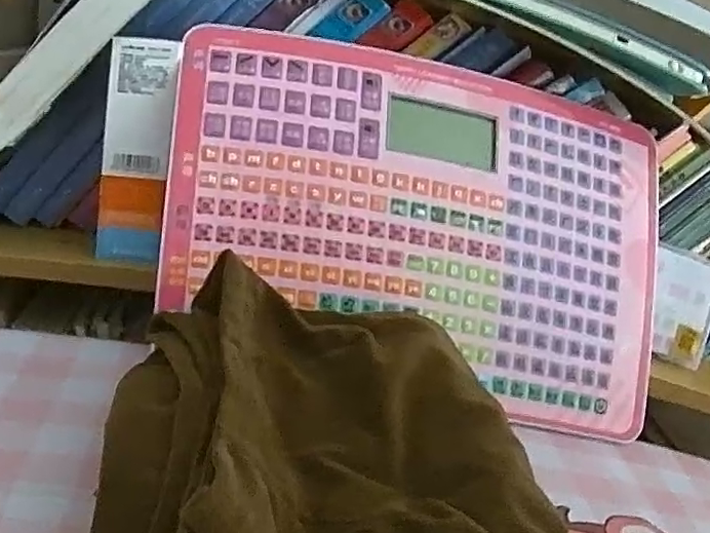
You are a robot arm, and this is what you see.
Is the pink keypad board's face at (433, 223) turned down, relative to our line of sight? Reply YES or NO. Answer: NO
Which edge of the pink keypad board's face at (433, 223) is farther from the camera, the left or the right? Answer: Right
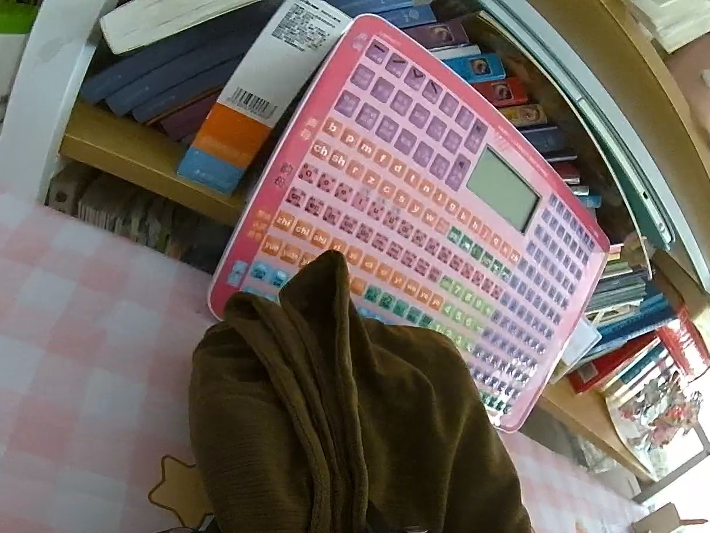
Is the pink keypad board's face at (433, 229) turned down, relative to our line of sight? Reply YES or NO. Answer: YES
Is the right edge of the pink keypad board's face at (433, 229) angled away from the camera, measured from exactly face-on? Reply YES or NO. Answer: YES
